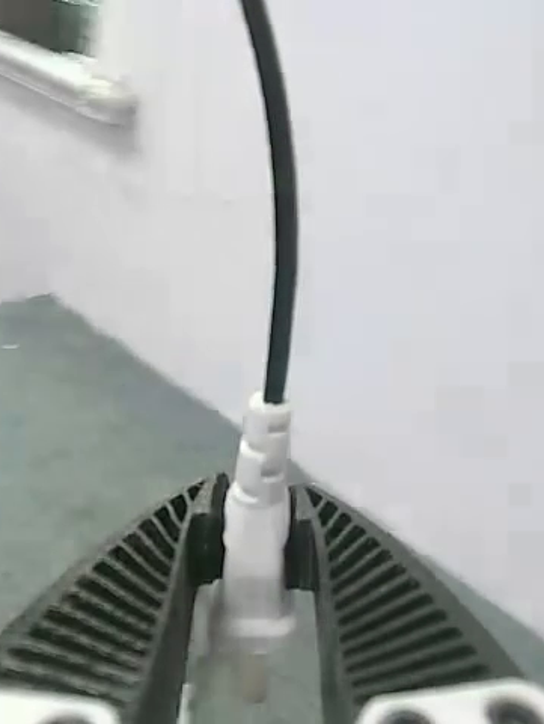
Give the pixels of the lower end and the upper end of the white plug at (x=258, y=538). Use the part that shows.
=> (x=247, y=700) and (x=267, y=394)
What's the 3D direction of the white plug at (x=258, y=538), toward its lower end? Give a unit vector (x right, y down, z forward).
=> [-0.07, 0.99, 0.10]
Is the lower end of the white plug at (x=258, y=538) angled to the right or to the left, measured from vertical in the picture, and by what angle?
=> 4° to the left.
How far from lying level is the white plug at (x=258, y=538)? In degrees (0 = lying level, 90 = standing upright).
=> 63°.
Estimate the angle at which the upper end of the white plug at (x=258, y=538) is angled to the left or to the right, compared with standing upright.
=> 13° to the left.
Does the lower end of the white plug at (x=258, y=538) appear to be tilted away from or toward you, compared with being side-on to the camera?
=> Away from me.
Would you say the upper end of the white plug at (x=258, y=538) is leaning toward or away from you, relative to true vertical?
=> Away from me.
